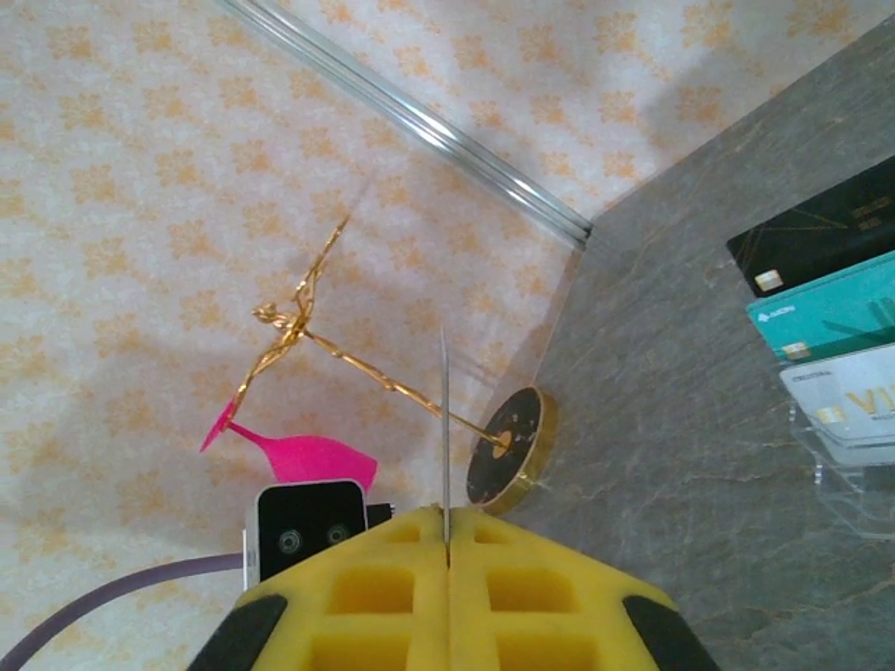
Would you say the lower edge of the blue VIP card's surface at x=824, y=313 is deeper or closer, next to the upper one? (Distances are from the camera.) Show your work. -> Normal (right, down, forward): [-0.77, 0.47, -0.44]
Result: Deeper.
